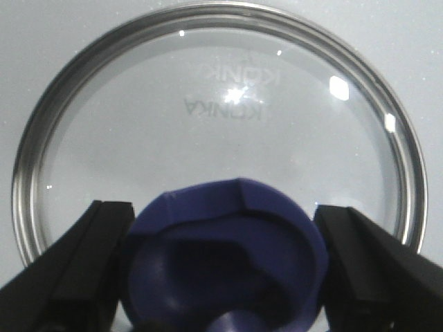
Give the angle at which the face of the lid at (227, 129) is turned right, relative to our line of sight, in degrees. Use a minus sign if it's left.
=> 0
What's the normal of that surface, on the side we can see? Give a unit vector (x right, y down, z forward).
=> [-0.02, 0.22, -0.98]
